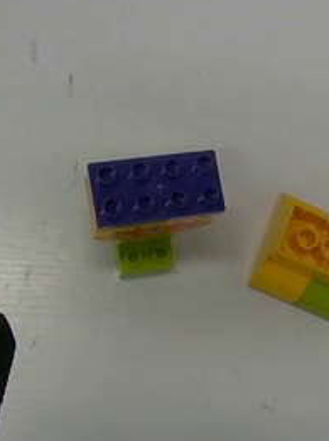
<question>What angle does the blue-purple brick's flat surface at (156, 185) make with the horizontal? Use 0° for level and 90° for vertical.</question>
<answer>3°</answer>
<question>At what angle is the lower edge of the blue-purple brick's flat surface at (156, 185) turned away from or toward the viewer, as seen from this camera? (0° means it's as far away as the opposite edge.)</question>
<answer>11° toward</answer>
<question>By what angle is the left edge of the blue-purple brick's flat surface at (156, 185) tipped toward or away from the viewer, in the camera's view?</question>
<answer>10° toward</answer>
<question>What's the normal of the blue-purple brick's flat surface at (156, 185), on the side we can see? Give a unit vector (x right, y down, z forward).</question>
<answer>[0.18, -0.14, -0.97]</answer>
